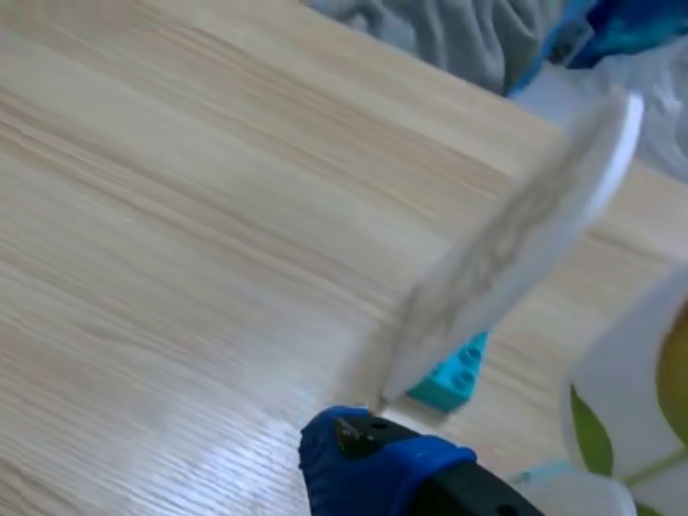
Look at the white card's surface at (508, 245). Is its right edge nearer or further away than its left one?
Nearer.
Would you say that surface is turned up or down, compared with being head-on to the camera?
Up.
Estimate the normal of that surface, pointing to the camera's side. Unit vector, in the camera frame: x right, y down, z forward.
(-0.87, -0.47, -0.12)
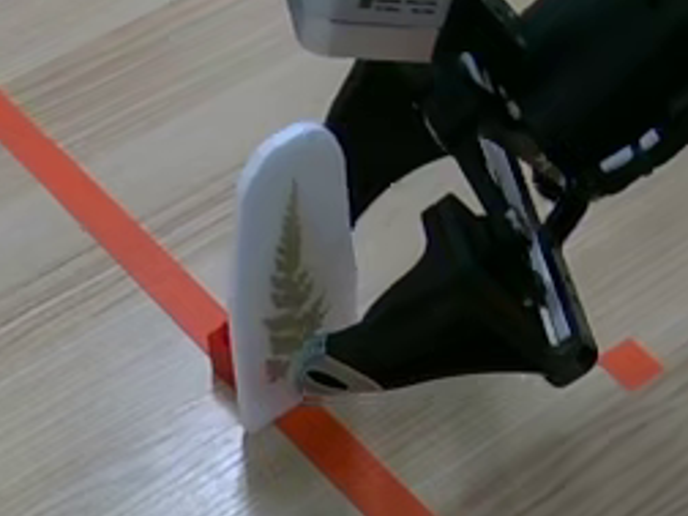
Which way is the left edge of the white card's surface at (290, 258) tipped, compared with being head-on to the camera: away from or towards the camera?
Towards.
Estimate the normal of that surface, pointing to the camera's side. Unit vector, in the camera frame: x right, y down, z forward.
(0.59, 0.46, -0.66)
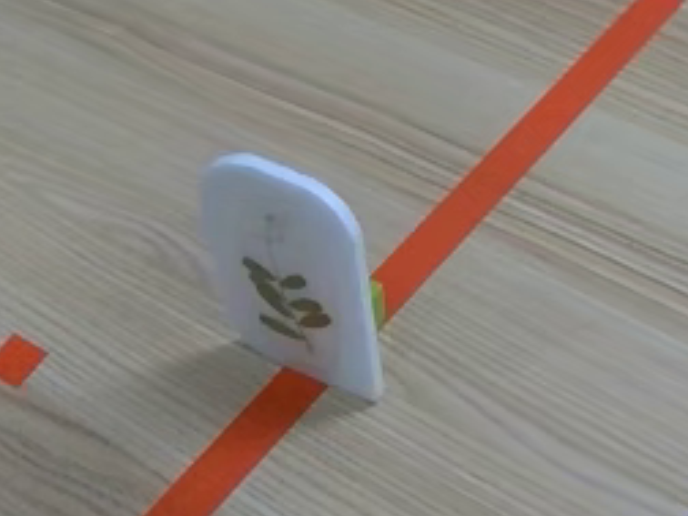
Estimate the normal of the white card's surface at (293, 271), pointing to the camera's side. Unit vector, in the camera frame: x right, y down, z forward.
(-0.50, 0.63, -0.59)
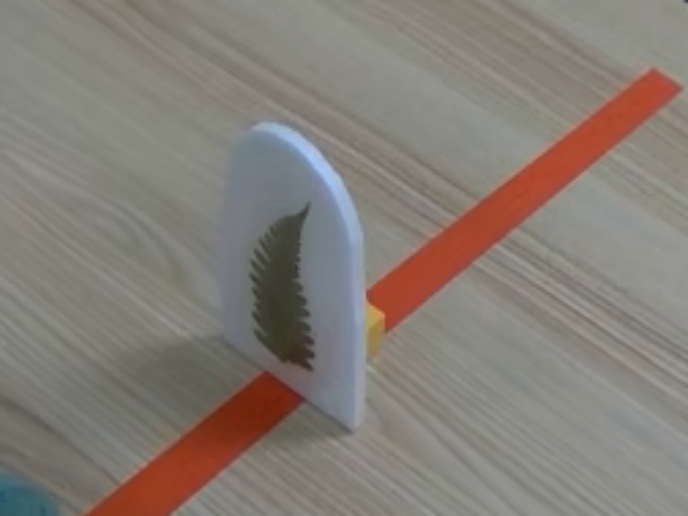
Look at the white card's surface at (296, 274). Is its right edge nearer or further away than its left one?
Nearer.
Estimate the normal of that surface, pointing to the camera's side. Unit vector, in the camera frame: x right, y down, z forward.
(-0.65, 0.49, -0.58)
